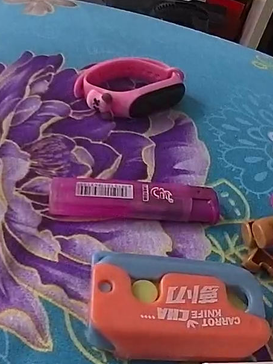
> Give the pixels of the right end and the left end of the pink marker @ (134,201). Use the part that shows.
(221,206) and (47,200)
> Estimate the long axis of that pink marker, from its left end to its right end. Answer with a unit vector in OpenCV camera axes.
(0.99, 0.05, 0.13)
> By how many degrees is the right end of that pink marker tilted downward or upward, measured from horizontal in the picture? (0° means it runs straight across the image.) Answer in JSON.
{"direction": "down", "degrees": 2}
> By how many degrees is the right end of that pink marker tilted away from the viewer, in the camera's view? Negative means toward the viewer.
7
